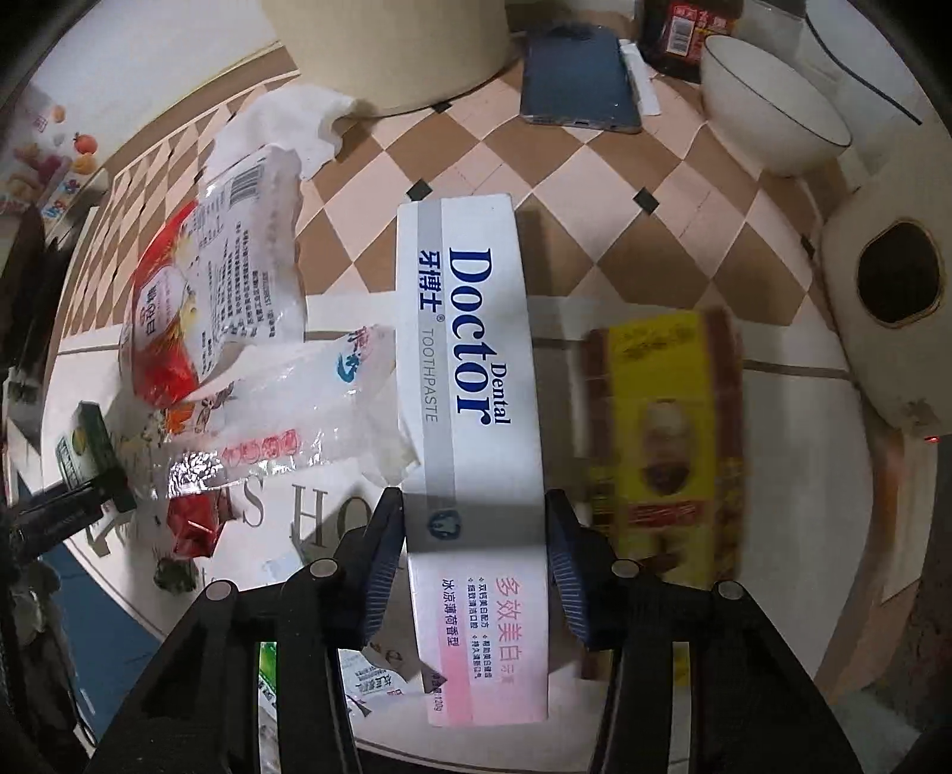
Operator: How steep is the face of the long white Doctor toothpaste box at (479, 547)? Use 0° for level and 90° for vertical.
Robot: 6°
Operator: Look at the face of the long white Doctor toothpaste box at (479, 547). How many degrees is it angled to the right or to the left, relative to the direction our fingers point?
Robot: Left by 2°
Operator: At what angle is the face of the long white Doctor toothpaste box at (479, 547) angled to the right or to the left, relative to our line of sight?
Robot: Left by 1°
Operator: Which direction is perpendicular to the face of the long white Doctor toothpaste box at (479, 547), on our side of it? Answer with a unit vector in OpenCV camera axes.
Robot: (-0.02, -0.19, -0.98)
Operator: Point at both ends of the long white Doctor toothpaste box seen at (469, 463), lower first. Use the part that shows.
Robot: (486, 726) and (456, 196)
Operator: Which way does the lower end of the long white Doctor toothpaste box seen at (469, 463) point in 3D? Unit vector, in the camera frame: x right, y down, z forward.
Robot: (0.06, 0.98, -0.18)
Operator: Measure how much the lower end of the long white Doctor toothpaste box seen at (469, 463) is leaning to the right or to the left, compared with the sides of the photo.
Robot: Right by 3°
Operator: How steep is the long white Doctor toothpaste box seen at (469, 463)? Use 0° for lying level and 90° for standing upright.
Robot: 0°
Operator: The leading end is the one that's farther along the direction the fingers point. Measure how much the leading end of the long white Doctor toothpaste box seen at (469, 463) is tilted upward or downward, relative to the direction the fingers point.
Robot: Up by 67°
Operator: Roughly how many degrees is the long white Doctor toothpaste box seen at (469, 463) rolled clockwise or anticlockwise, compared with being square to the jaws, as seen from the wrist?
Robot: Anticlockwise by 4°
